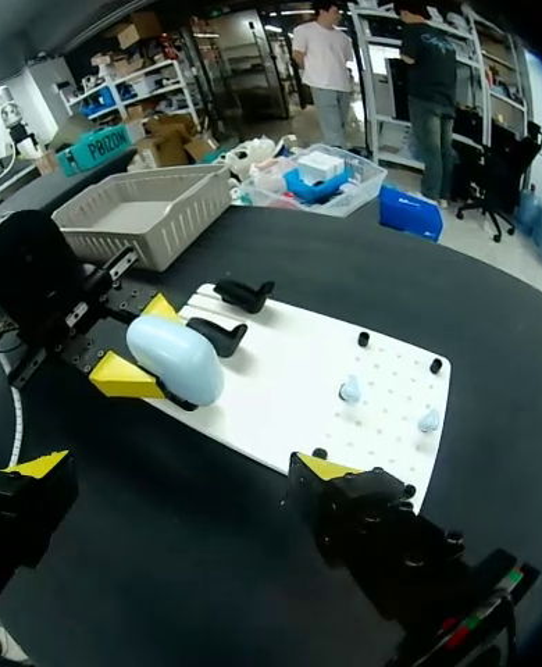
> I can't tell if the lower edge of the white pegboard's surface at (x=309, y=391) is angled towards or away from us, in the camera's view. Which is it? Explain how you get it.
Normal (right, down, forward): [-0.06, -0.63, -0.78]
Result: Towards.
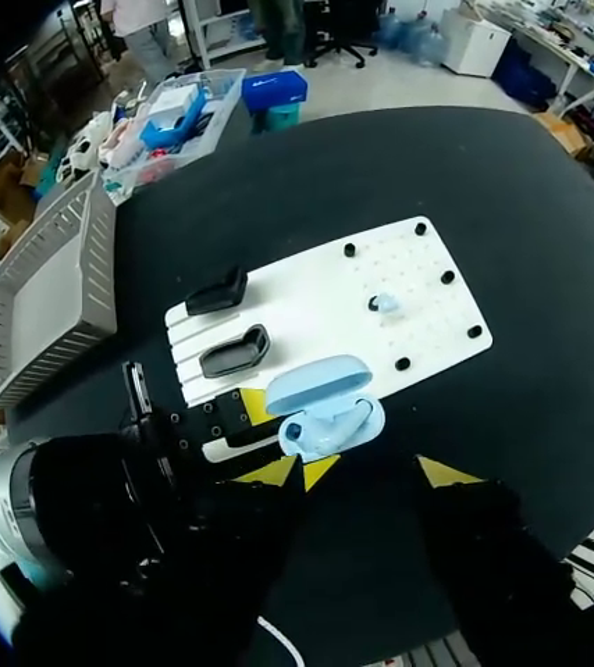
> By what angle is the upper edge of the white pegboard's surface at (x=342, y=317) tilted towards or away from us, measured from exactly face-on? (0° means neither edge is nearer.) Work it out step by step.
Normal (right, down, forward): [-0.13, -0.24, -0.96]
Result: Away by 17°.
